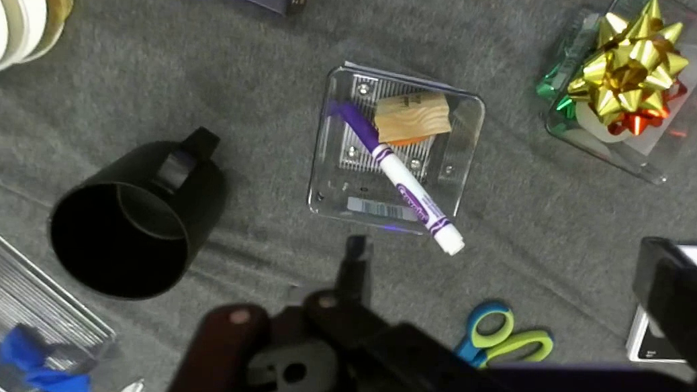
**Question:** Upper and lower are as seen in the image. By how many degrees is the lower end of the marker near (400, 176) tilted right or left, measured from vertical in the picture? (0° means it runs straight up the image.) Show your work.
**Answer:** Ends: lower (458, 251); upper (341, 100)
Result: 38° right.

